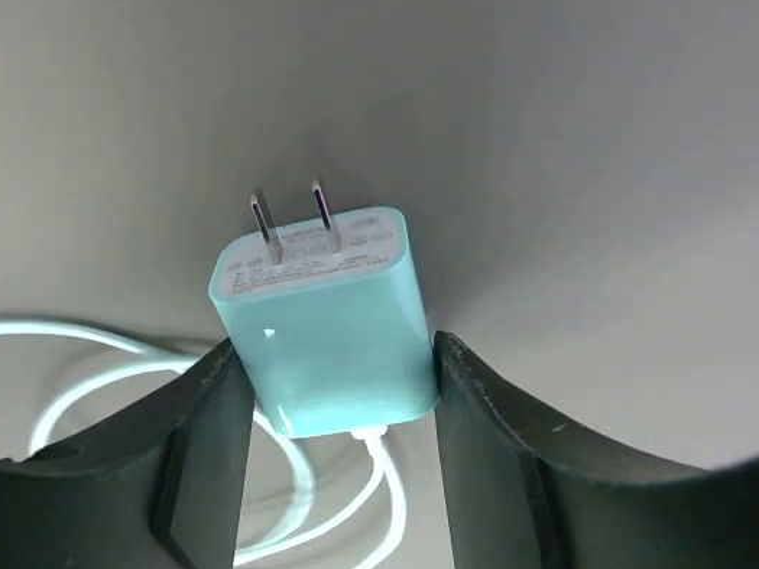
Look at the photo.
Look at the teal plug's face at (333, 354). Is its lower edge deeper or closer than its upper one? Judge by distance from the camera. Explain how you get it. Normal (right, down, forward): x=0.04, y=0.58, z=-0.81
Result: Deeper
